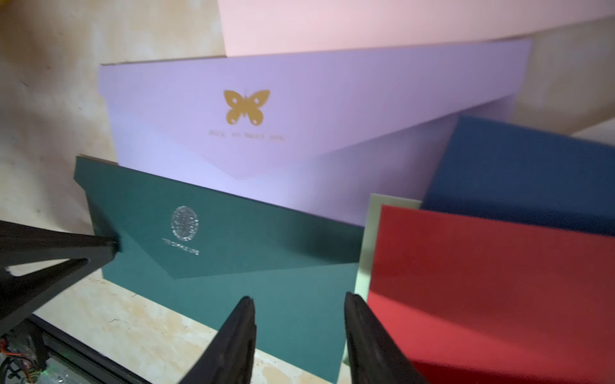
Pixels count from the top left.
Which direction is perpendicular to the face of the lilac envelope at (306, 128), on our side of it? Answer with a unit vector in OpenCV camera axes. x=-0.28, y=0.29, z=-0.92
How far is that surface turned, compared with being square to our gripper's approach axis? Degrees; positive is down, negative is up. -10
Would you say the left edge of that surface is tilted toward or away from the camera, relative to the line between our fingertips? away from the camera
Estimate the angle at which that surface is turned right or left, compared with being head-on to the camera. left by 17°
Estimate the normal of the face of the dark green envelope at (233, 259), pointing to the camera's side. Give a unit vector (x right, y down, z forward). x=-0.28, y=0.29, z=-0.92
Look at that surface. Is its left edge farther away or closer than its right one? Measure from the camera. farther away
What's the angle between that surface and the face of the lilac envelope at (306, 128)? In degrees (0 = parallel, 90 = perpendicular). 0°
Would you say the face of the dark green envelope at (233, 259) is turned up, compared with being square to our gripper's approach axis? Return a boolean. true
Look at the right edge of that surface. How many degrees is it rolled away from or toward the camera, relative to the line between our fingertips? toward the camera by 17°
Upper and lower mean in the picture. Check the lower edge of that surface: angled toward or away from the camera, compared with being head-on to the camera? away from the camera
